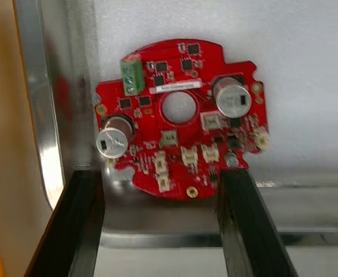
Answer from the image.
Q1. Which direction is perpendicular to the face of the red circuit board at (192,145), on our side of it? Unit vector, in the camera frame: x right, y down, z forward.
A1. x=-0.01, y=0.42, z=-0.91

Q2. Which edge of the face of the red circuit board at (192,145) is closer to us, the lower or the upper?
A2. upper

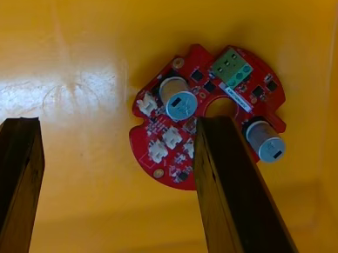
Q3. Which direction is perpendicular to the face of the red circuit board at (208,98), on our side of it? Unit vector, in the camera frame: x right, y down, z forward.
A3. x=0.27, y=0.60, z=-0.75

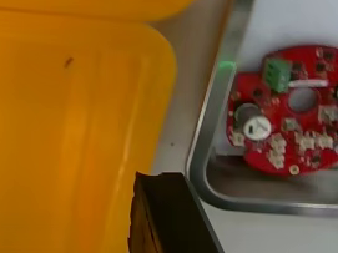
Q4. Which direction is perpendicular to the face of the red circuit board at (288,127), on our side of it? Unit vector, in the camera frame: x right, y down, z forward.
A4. x=0.24, y=0.51, z=-0.83

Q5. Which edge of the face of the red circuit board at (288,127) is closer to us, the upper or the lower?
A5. upper

